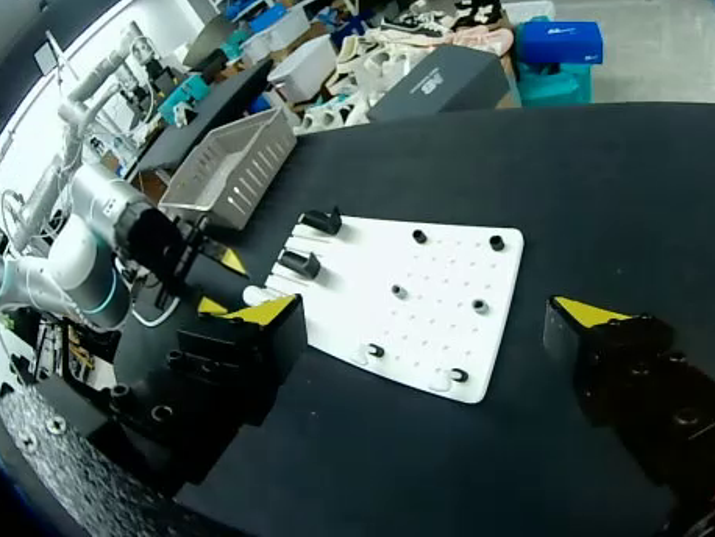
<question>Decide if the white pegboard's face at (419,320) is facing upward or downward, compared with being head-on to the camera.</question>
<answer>up</answer>
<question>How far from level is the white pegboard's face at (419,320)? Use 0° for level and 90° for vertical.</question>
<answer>1 degree</answer>
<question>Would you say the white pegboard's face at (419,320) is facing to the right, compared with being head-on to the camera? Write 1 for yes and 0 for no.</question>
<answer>0</answer>
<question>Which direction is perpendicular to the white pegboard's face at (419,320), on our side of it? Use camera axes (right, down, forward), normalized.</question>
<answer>(-0.54, -0.44, -0.72)</answer>
